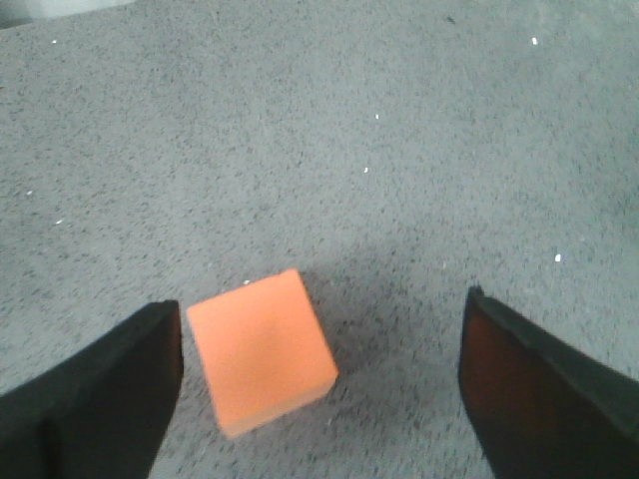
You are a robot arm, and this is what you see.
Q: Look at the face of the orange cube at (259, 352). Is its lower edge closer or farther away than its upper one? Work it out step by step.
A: Normal (right, down, forward): [0.09, -0.43, -0.90]
Result: closer
